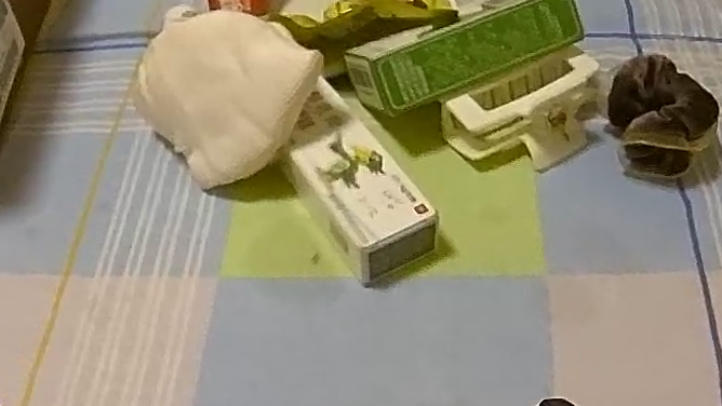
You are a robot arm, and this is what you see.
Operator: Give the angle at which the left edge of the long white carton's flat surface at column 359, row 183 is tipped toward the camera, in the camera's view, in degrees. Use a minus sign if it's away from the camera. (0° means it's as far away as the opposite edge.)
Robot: -5
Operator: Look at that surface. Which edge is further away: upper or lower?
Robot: upper
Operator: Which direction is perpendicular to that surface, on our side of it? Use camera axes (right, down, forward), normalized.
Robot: [-0.06, -0.65, -0.76]
